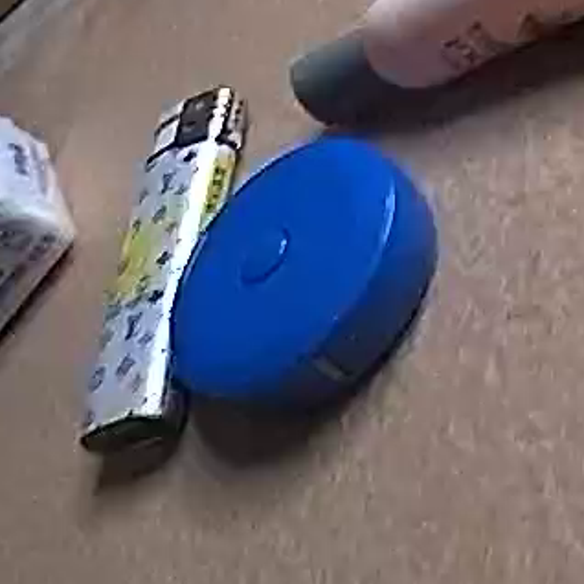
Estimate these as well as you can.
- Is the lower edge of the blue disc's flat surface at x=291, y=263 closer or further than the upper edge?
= Closer
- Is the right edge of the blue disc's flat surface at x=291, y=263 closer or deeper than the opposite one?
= Closer
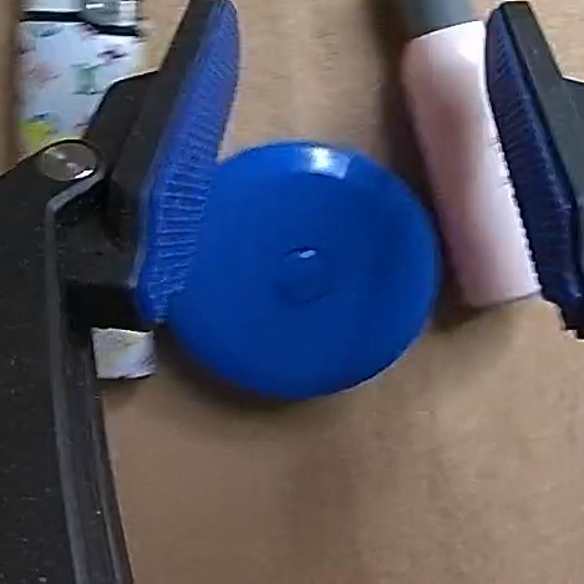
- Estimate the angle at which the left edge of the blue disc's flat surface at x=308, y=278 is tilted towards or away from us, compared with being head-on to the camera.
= Towards us by 9 deg
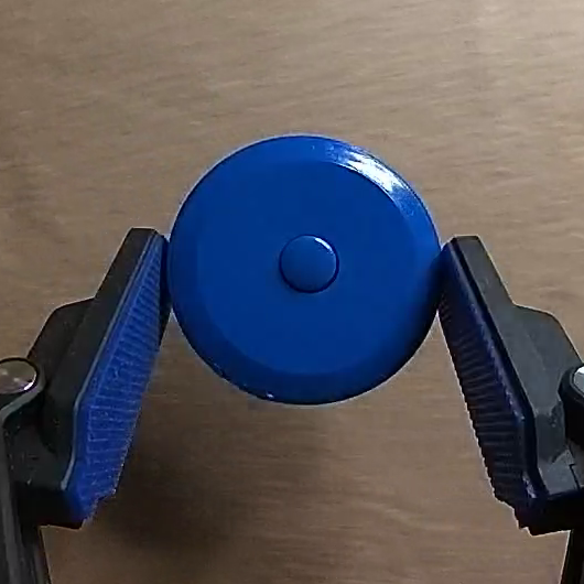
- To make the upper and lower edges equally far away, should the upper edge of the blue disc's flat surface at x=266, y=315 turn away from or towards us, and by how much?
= Turn it towards us by 2 deg
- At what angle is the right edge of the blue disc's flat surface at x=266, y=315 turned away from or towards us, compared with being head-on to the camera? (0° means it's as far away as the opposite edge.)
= 0 deg
